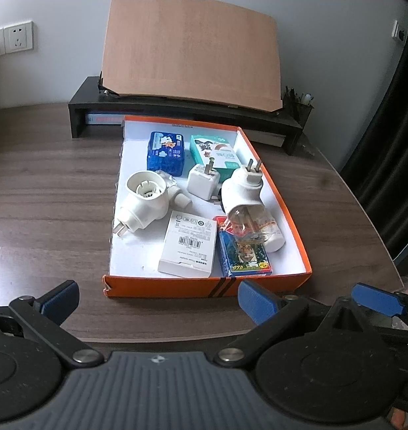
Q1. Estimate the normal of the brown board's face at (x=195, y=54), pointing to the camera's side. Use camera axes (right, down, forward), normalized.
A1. [0.27, 0.23, -0.93]

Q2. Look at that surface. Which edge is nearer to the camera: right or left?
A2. left

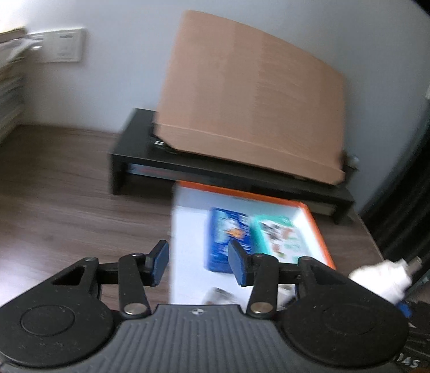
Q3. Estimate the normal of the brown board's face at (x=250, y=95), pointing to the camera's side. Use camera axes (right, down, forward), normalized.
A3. [0.25, 0.12, -0.96]

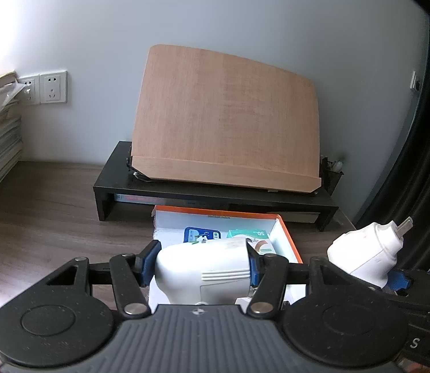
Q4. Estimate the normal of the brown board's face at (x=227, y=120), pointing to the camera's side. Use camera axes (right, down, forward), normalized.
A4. [0.23, 0.01, -0.97]

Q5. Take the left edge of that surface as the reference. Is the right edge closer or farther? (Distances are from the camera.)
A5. farther

